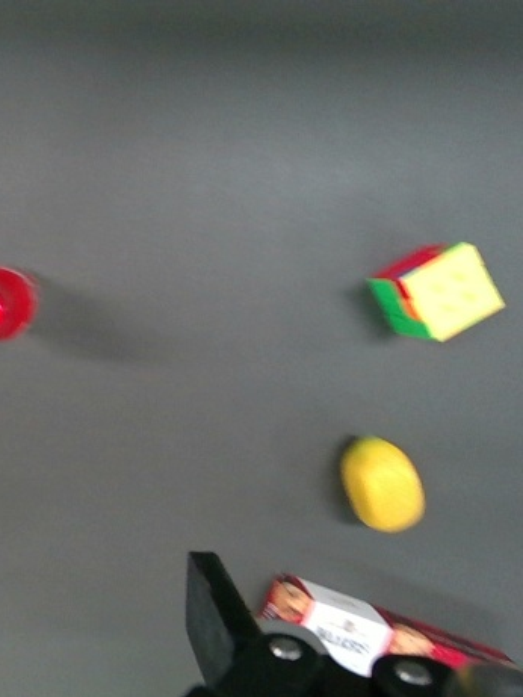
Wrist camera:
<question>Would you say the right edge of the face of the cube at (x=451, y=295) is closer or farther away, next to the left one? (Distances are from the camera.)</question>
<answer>farther away</answer>
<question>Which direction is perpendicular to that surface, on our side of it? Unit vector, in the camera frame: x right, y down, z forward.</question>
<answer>x=0.30, y=0.11, z=-0.95</answer>
